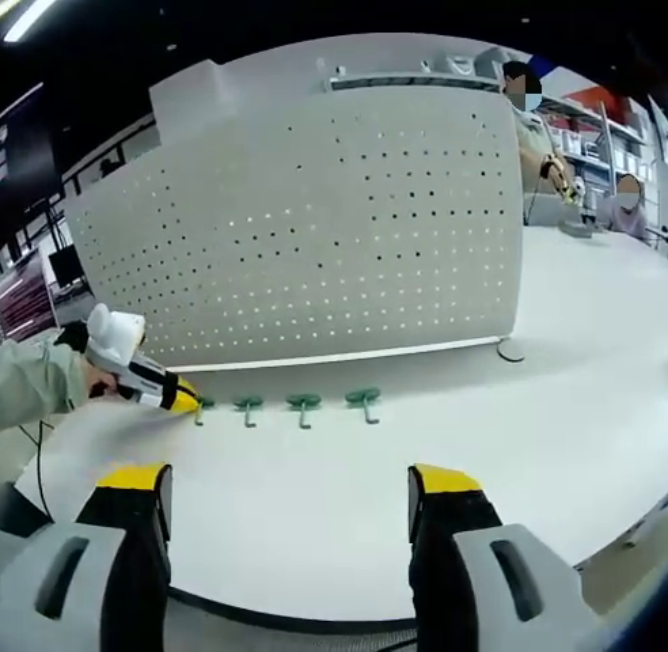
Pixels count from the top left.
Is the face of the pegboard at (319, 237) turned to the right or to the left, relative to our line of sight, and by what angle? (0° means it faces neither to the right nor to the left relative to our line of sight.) 4° to the left
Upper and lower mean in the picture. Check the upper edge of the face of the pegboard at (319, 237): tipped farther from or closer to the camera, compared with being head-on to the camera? closer to the camera
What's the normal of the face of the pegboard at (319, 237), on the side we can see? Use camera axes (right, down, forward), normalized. [-0.03, 0.50, -0.86]
